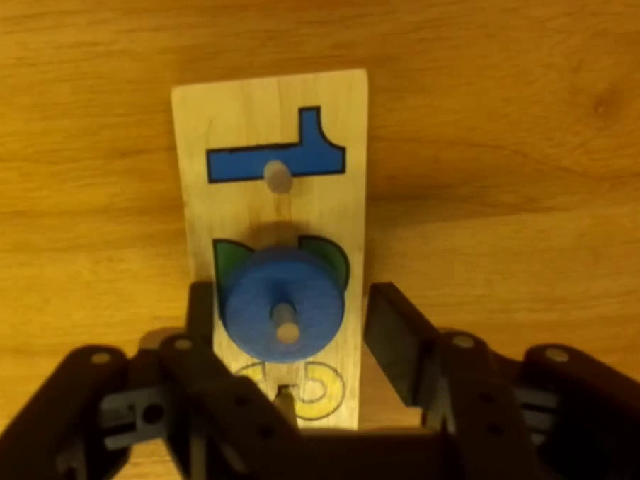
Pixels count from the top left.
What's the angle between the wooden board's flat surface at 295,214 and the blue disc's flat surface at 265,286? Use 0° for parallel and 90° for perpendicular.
3 degrees
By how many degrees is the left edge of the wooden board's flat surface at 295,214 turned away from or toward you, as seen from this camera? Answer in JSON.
{"direction": "toward", "degrees": 8}
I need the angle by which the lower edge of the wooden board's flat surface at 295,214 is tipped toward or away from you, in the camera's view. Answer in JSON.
{"direction": "away", "degrees": 17}
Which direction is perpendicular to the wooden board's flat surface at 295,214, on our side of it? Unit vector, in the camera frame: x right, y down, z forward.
[0.18, 0.33, -0.93]
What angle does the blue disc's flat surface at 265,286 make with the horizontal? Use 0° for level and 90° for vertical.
3 degrees
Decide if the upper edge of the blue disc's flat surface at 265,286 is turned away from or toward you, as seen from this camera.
toward
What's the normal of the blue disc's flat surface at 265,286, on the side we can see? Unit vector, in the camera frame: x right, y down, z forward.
[0.13, 0.34, -0.93]
